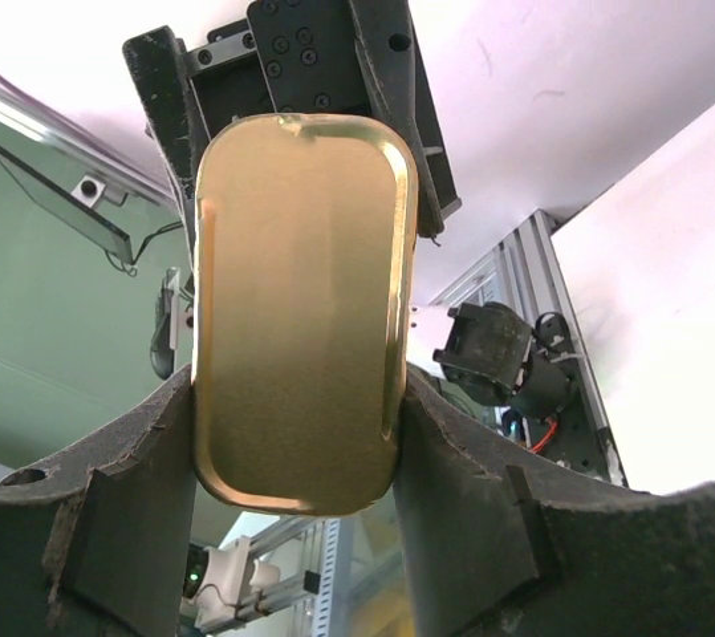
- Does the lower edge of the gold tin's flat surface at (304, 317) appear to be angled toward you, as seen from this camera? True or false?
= false
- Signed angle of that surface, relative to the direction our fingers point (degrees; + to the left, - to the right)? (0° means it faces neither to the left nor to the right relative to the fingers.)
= 4
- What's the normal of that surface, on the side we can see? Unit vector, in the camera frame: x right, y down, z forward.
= [0.06, 0.15, -0.99]
